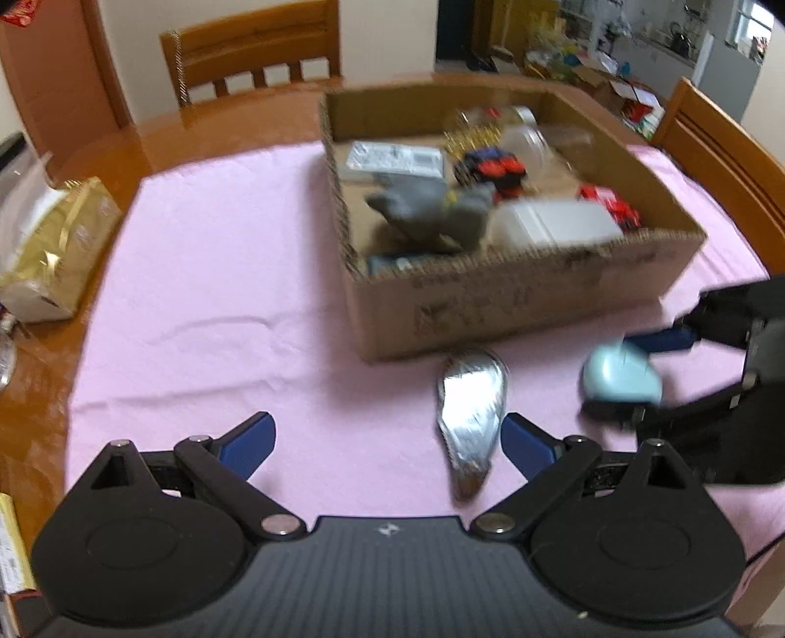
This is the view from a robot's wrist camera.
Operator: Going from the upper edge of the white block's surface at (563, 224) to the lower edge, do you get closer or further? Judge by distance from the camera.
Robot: closer
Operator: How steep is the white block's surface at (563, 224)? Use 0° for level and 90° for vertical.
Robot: 1°
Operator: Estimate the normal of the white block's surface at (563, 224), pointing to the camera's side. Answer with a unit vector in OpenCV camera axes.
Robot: x=0.03, y=-0.56, z=-0.83
